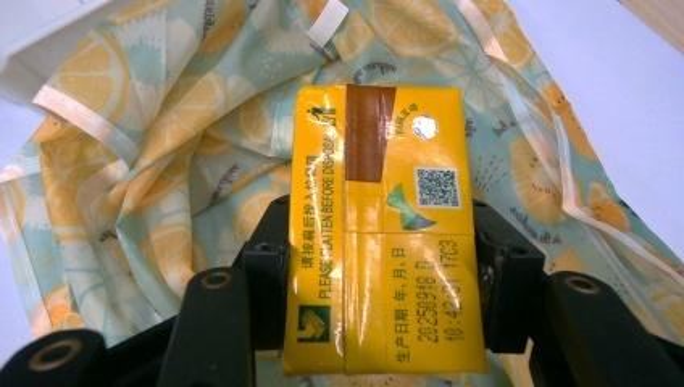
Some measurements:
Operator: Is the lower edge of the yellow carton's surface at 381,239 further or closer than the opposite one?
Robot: closer
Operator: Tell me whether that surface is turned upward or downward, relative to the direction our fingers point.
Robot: up
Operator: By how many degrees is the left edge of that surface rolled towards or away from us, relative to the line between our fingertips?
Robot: 0°
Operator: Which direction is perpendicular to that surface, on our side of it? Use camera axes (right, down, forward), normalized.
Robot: (0.00, -0.27, -0.96)
